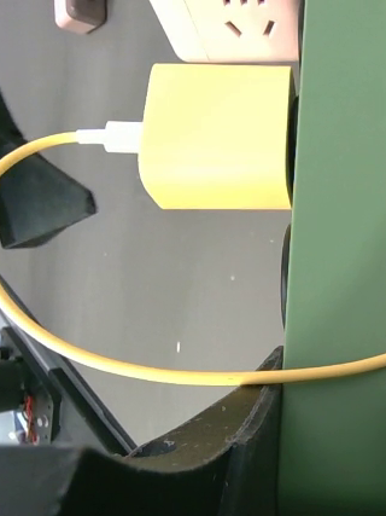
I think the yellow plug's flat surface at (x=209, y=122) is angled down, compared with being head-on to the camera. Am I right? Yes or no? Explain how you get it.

Normal (right, down, forward): (-0.30, -0.27, -0.92)
Result: No

